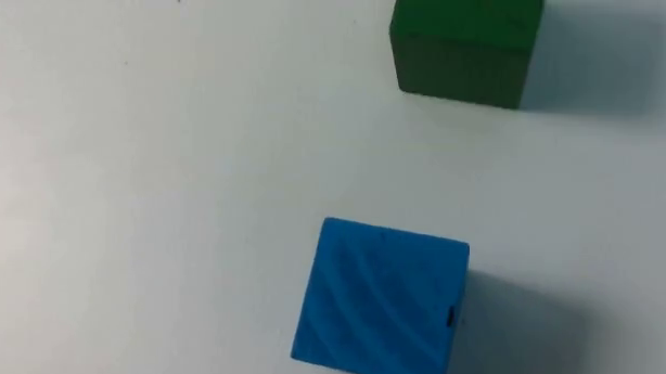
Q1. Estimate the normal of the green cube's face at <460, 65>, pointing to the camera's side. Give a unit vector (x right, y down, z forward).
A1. x=-0.25, y=0.93, z=-0.26

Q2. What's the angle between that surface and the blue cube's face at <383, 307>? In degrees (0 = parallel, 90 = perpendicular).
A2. 87°

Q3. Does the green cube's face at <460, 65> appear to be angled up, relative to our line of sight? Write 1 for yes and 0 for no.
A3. 0

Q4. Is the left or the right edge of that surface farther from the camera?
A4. the left edge

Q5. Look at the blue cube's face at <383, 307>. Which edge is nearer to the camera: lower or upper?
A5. the lower edge

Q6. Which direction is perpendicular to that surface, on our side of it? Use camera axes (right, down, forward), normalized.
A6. x=-0.18, y=-0.35, z=-0.92

